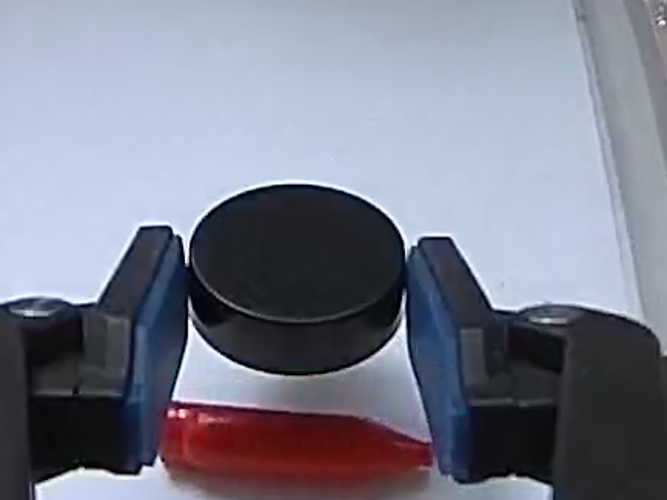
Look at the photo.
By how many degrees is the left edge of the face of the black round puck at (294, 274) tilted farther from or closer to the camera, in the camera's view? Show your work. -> Normal (right, down, forward): (0.01, -0.69, -0.73)
Result: 1 deg farther from the camera.
